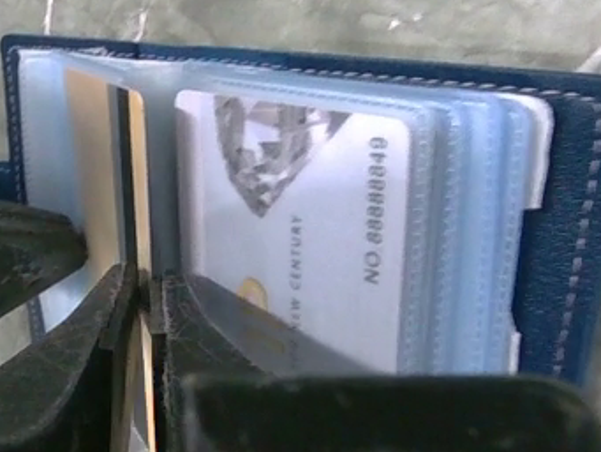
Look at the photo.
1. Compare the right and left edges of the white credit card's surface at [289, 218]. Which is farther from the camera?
left
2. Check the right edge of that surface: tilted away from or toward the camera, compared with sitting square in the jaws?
toward
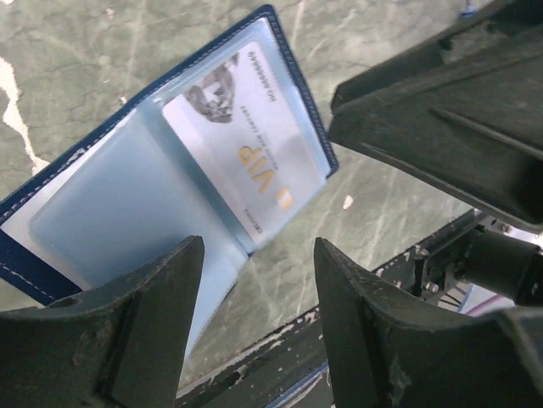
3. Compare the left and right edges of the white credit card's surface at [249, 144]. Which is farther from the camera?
right
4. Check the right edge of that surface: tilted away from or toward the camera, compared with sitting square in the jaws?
away
